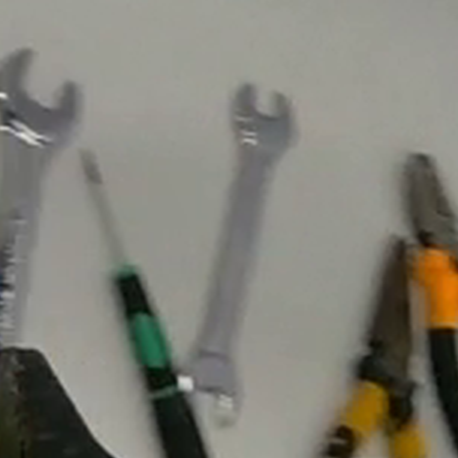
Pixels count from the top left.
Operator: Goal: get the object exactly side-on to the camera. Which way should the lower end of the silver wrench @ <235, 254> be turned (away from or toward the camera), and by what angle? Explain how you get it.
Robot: Ends: lower <198, 418>; upper <272, 89>
Axis, upper to lower (right, down, forward): [-0.19, 0.86, -0.48]
Result: turn it away from the camera by 28°
